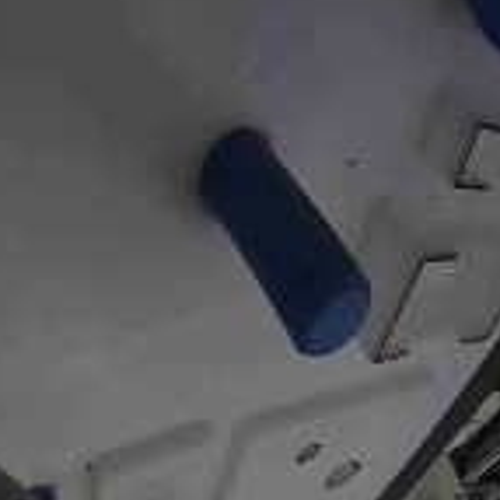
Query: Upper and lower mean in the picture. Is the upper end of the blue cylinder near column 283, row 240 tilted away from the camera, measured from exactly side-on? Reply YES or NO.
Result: YES
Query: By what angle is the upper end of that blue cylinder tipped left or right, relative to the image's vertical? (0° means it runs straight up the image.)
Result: 35° left.
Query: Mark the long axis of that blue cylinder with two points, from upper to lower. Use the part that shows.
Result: column 212, row 149 and column 346, row 340
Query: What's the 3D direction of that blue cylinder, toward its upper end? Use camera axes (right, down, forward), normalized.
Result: x=-0.54, y=-0.65, z=0.54
